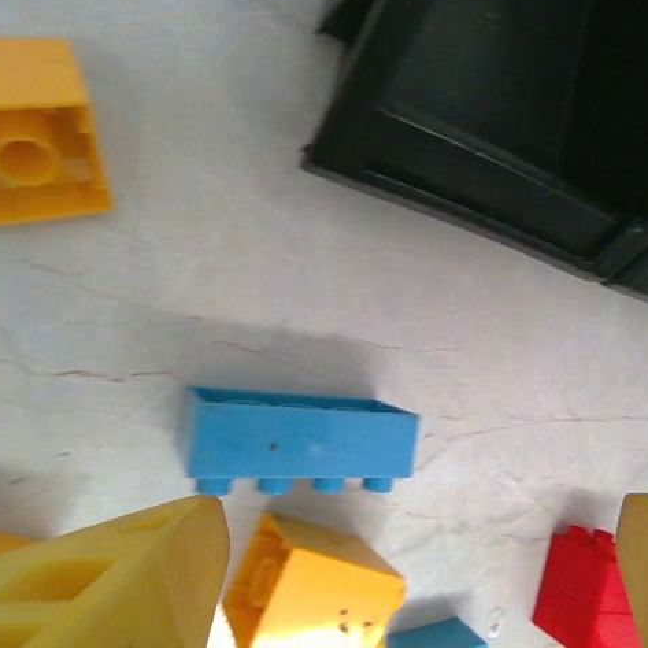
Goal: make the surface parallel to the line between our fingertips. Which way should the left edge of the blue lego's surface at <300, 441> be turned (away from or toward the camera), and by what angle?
turn it 29° away from the camera
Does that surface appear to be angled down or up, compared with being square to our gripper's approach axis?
up
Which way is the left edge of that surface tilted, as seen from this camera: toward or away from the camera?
toward
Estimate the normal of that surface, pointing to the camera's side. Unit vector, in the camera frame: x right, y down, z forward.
[0.33, 0.03, -0.94]
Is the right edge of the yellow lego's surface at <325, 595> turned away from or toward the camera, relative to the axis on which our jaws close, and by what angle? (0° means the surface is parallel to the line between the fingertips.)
29° away
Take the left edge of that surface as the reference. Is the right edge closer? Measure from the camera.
no
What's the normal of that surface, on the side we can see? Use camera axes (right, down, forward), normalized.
[0.33, 0.02, -0.94]
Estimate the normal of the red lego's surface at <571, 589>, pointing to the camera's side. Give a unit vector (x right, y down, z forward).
[-0.89, -0.28, -0.35]
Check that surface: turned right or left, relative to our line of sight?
left
